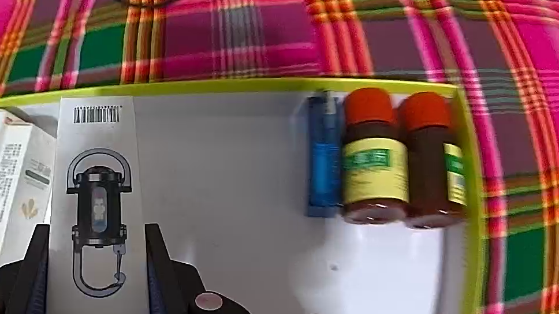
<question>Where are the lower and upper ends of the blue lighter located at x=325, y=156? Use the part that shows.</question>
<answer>x=325, y=217 and x=321, y=94</answer>
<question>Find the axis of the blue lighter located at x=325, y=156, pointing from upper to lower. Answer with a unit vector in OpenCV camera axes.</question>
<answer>x=-0.01, y=0.95, z=-0.30</answer>
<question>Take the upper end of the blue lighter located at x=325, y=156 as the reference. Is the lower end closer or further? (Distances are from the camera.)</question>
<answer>closer</answer>
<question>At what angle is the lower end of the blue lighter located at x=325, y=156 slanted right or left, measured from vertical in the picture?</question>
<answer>right by 2°</answer>
